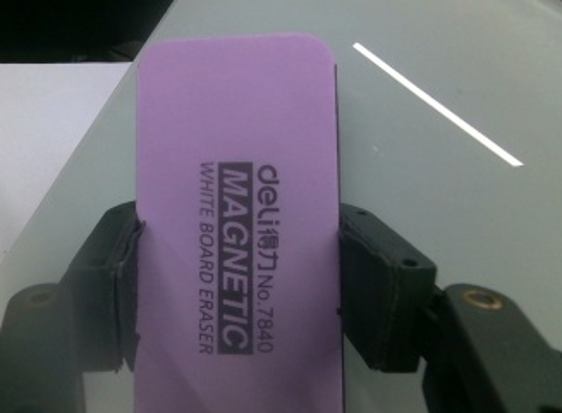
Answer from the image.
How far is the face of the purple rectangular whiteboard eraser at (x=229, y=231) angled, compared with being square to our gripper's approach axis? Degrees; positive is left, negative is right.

7

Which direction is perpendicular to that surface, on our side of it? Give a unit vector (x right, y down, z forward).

x=0.10, y=-0.05, z=-0.99

